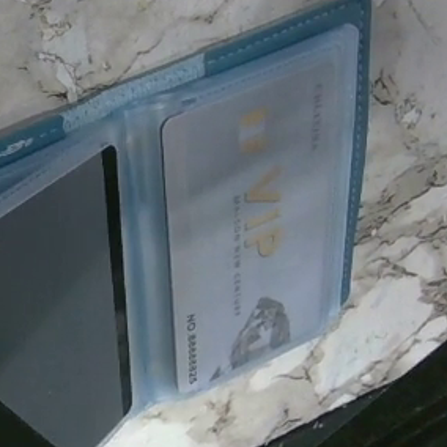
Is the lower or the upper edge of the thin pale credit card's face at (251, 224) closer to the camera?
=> Upper.
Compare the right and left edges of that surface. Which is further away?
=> Right.
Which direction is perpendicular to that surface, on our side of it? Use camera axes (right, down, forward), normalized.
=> (0.69, 0.35, -0.64)
